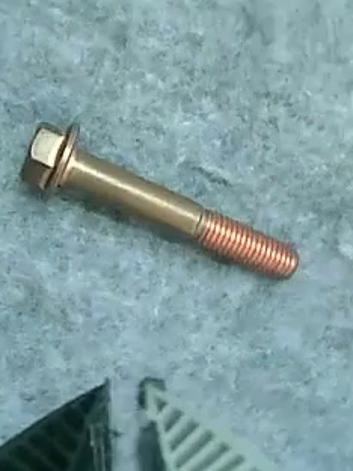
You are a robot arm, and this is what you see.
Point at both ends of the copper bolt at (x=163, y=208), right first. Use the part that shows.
(x=296, y=268) and (x=28, y=148)

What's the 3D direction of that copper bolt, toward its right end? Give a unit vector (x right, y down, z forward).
[0.88, 0.39, 0.26]

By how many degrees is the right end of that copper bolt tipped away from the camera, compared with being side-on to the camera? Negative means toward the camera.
14

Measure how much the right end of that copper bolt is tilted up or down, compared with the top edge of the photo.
Down by 24°

